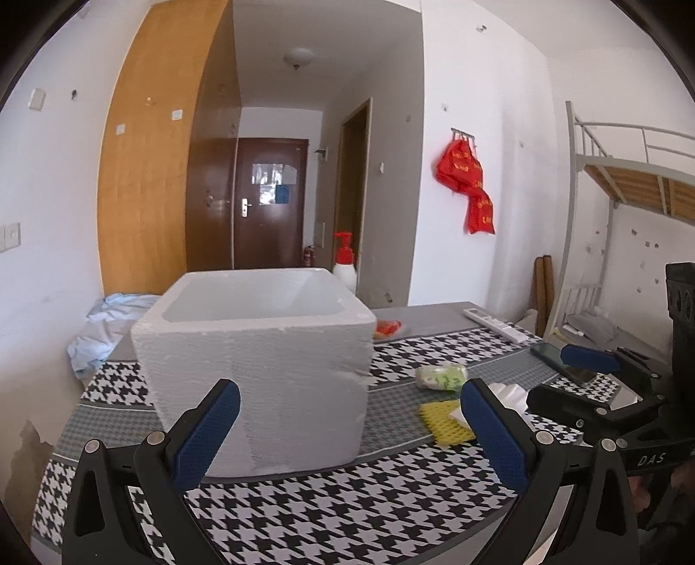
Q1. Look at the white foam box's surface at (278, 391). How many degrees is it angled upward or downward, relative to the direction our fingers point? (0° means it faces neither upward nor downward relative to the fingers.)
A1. 5° down

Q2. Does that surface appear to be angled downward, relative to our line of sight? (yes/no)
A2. Yes

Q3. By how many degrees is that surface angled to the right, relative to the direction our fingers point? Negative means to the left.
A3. 18

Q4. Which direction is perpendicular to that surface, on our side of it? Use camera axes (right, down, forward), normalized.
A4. x=0.31, y=0.27, z=-0.91

